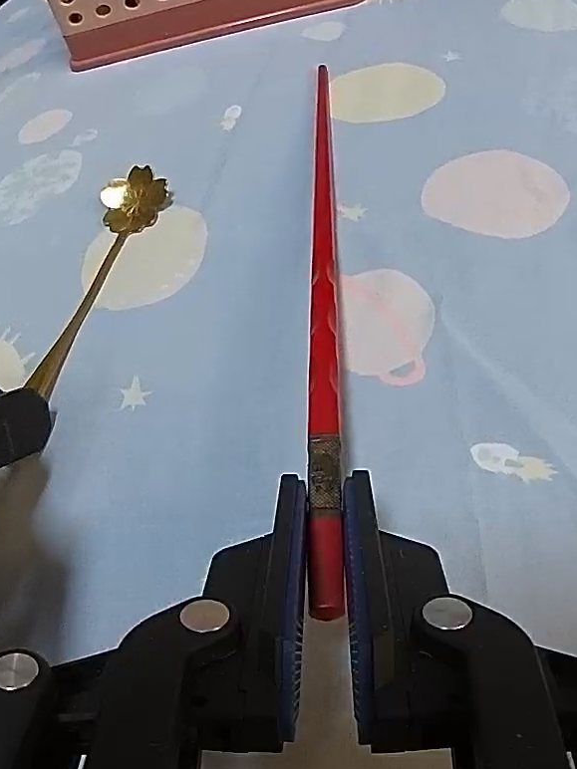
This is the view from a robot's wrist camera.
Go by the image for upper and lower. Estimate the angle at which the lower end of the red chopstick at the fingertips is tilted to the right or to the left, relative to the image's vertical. 0°
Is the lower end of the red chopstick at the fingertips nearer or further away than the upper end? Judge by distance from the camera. nearer
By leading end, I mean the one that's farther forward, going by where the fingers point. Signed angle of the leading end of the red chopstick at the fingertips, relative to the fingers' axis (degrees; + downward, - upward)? -33
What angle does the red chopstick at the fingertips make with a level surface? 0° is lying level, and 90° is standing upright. 5°
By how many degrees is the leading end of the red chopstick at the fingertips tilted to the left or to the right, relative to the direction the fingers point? 1° left
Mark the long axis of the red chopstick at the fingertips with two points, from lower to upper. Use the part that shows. (327, 622) and (323, 65)
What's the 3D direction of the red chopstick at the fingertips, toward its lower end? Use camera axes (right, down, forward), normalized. [-0.03, 0.79, -0.61]
